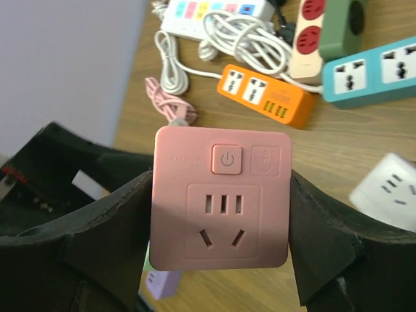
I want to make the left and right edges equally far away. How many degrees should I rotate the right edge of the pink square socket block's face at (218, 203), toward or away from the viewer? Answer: turn it 7° toward the viewer
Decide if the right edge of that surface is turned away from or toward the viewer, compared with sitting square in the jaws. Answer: away from the viewer
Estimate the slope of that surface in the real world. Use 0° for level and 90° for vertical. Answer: 55°
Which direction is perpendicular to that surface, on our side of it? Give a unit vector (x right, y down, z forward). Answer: [0.08, -0.03, -1.00]
